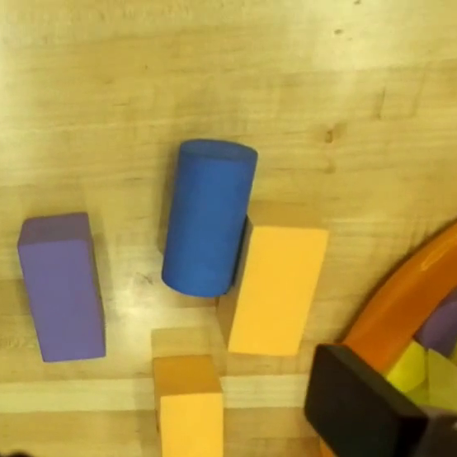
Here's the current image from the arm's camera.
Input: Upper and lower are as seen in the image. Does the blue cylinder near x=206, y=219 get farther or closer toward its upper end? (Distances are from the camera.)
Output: closer
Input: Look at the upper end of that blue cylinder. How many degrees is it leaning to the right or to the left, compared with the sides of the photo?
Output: to the right by 8°
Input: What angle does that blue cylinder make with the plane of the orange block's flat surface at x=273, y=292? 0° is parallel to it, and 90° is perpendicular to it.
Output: 1°
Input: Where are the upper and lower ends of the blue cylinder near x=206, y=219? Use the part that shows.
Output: x=217, y=140 and x=195, y=296
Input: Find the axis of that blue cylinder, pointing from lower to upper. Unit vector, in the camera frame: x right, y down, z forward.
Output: x=0.13, y=-0.93, z=-0.36
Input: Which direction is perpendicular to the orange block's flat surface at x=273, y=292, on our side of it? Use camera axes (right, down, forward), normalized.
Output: x=0.17, y=0.38, z=-0.91
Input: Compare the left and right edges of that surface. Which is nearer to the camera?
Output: the left edge
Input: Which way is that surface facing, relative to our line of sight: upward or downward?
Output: downward
